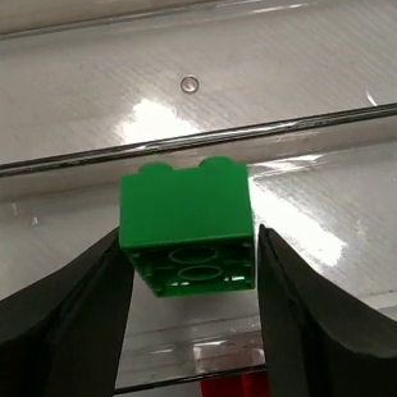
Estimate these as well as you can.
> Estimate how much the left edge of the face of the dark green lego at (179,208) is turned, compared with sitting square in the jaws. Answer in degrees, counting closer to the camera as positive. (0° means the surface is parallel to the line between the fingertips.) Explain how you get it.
Normal (right, down, forward): x=-0.02, y=-0.31, z=-0.95
Line between the fingertips: x=1.00, y=0.01, z=-0.03
Result: 1
